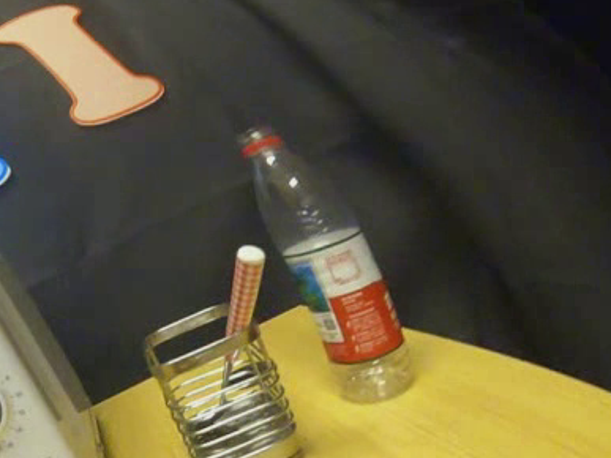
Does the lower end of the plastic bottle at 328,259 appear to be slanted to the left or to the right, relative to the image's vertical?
To the right
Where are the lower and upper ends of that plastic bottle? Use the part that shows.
383,399 and 248,129
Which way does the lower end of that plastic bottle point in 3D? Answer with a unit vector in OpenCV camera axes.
x=0.40, y=0.92, z=0.01
